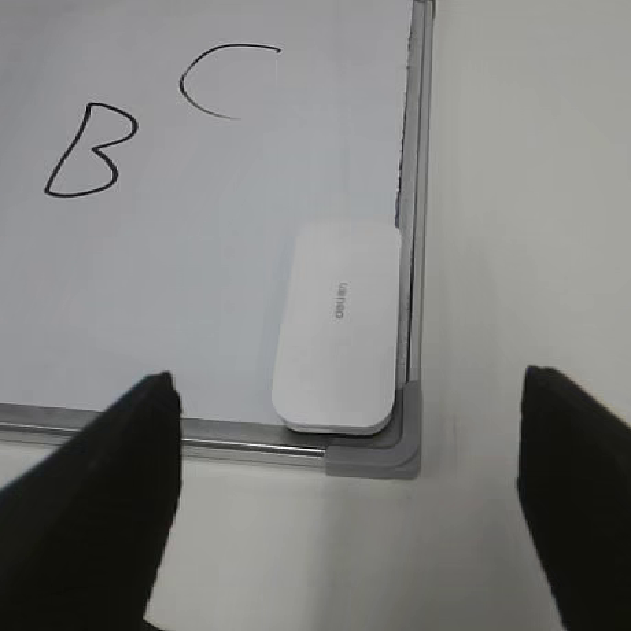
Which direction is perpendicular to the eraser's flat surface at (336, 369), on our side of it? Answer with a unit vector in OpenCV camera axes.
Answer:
[-0.15, -0.67, -0.72]
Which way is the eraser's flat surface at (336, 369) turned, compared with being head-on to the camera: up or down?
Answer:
up
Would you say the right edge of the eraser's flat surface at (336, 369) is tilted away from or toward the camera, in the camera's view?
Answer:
toward
